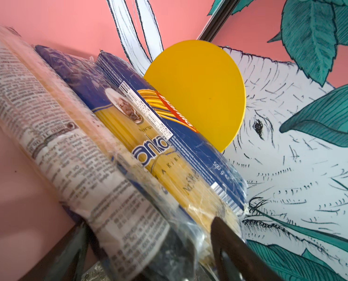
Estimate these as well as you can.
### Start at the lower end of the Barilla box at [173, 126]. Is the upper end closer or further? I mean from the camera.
Further.

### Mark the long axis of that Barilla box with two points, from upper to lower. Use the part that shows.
[101, 50] and [250, 208]

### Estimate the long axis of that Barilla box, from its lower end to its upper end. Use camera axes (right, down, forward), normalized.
[-0.69, -0.71, 0.12]

